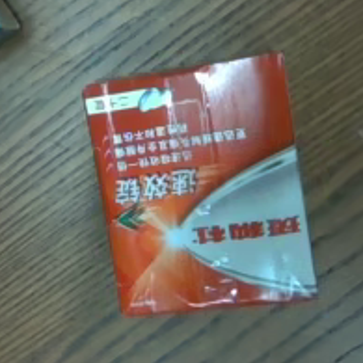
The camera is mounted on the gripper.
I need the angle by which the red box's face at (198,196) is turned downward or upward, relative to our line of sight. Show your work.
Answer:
Normal (right, down, forward): x=0.00, y=0.16, z=-0.99
Result: 11 degrees downward
